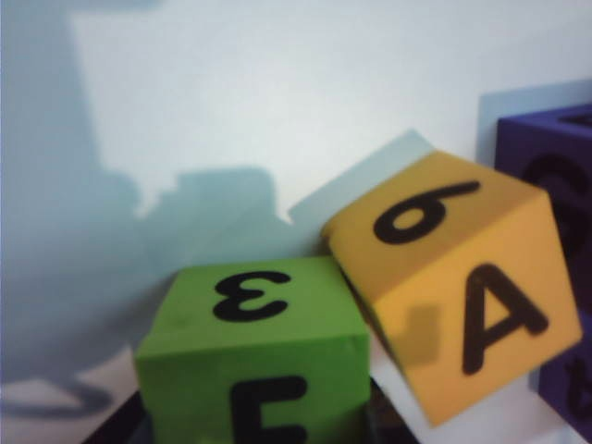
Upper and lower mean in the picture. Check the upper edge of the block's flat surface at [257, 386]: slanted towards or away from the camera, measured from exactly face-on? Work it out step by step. Normal (right, down, forward): (0.09, 0.26, -0.96)
Result: Towards the camera
